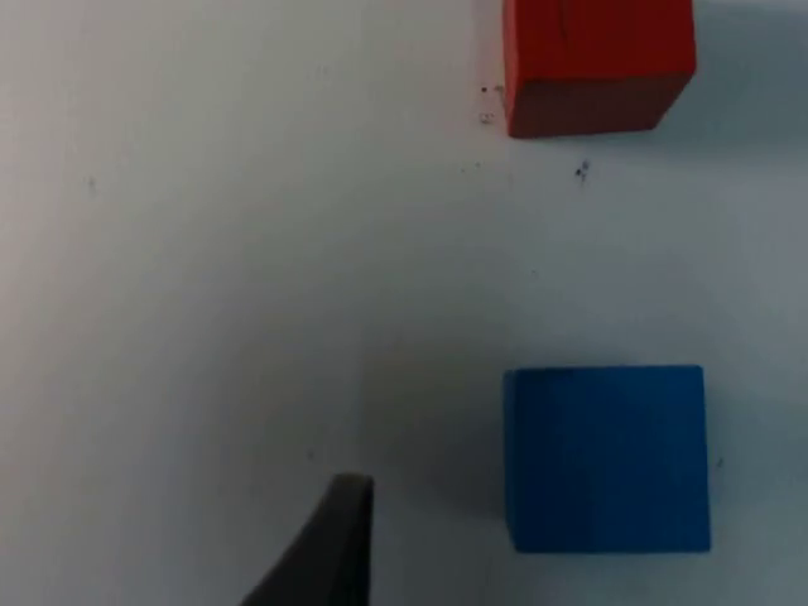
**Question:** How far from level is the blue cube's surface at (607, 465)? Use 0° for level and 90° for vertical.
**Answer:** 0 degrees

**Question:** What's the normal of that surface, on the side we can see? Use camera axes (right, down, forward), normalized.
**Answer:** (-0.08, -0.15, -0.99)

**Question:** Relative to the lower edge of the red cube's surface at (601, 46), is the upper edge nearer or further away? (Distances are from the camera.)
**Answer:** further away

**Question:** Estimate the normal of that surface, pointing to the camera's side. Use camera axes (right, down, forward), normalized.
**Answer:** (-0.09, -0.13, -0.99)

